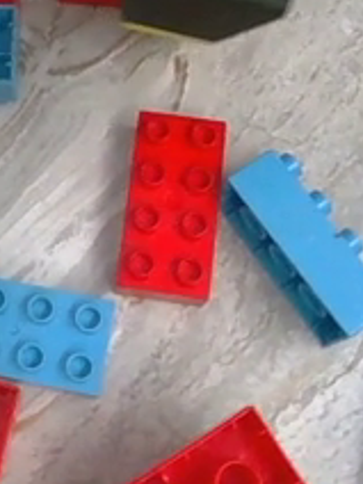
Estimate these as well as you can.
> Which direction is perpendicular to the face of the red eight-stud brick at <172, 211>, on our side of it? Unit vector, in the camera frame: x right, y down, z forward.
x=0.11, y=-0.21, z=-0.97
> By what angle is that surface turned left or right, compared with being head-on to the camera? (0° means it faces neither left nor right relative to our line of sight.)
right by 6°
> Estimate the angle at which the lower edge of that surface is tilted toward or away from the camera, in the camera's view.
toward the camera by 14°
